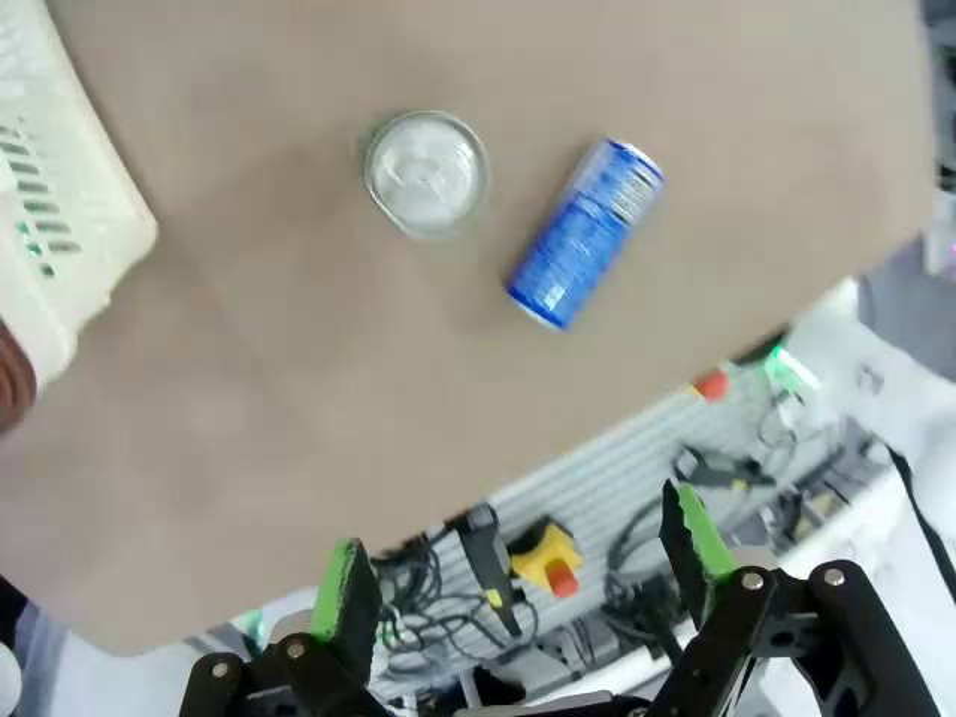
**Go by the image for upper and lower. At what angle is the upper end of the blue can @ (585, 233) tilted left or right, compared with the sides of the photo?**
Right by 33°.

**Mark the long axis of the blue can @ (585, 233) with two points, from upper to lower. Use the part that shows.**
(639, 150) and (532, 316)

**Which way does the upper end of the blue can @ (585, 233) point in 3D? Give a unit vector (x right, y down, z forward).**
[0.52, -0.83, -0.21]

